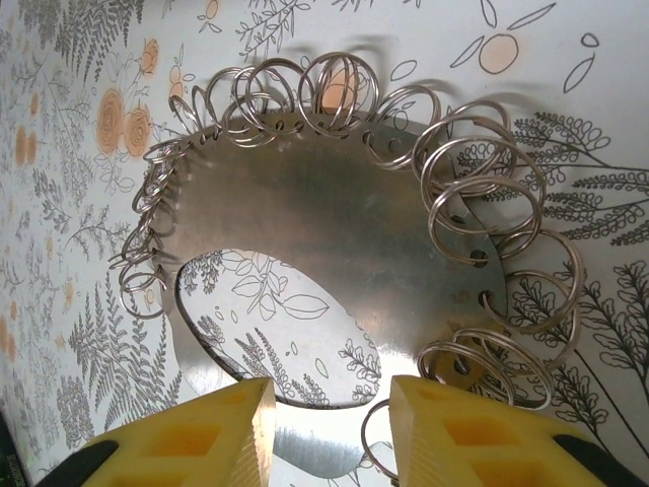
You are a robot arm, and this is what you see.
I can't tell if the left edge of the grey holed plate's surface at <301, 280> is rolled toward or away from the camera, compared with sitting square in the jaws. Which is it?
away

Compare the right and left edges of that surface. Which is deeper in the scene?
left

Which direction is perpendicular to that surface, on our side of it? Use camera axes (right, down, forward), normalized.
x=-0.66, y=0.02, z=-0.75

